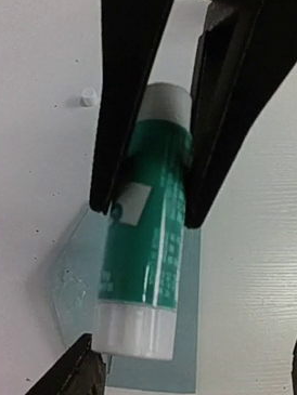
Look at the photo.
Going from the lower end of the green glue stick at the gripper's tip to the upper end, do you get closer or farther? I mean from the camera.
farther
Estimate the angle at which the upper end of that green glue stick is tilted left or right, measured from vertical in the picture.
right by 8 deg
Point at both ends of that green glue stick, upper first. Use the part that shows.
[168, 83] and [131, 356]
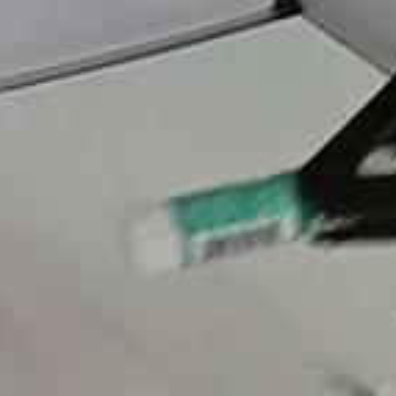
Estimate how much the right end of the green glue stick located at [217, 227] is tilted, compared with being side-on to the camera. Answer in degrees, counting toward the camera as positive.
0
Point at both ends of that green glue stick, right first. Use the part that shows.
[309, 201] and [124, 249]
